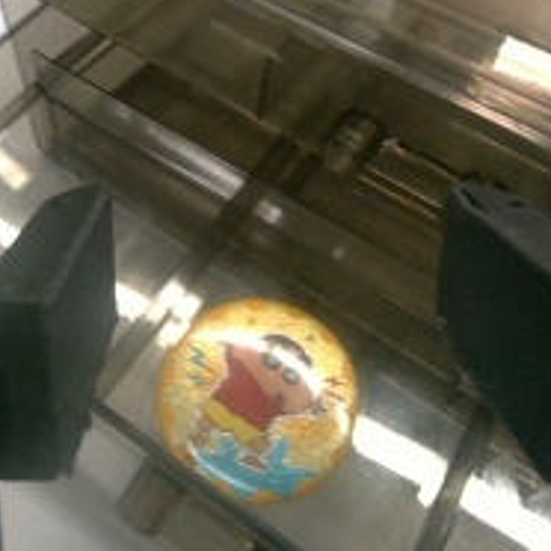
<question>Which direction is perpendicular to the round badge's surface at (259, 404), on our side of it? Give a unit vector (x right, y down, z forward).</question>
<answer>(0.11, -0.50, -0.86)</answer>
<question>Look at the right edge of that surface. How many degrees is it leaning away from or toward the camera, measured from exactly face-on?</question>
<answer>away by 5°</answer>
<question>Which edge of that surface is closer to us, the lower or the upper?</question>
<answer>lower</answer>
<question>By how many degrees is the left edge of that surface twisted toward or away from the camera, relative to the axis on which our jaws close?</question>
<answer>toward by 2°</answer>
